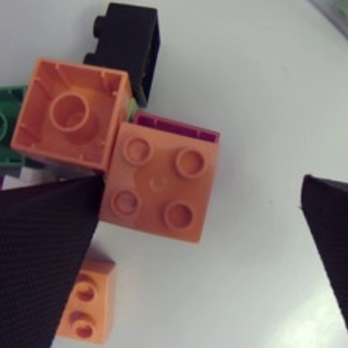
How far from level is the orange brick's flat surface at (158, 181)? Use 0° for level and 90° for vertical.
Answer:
4°
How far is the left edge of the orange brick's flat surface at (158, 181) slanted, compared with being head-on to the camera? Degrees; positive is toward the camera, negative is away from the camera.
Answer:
-6
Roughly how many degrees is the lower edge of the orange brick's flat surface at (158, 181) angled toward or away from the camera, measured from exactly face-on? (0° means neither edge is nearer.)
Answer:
away from the camera by 1°
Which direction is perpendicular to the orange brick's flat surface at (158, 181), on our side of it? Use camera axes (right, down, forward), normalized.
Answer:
x=-0.06, y=0.00, z=-1.00
